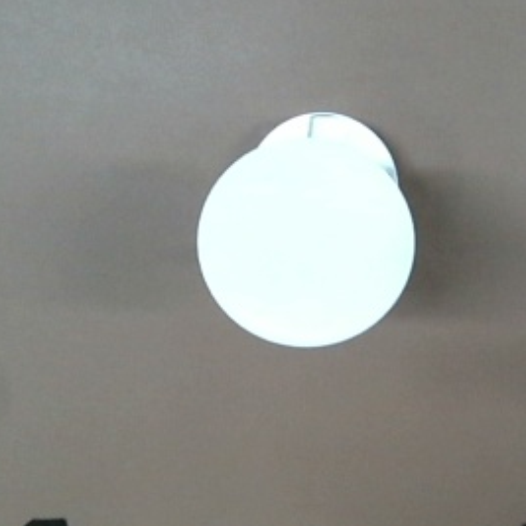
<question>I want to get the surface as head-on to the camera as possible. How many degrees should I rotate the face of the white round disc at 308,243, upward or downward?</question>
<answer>turn it 6 degrees downward</answer>
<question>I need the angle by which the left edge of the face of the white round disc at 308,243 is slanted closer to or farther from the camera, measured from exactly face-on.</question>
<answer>1 degree farther from the camera</answer>
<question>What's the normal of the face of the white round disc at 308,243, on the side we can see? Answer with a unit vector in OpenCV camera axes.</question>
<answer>(-0.07, -0.09, -0.99)</answer>
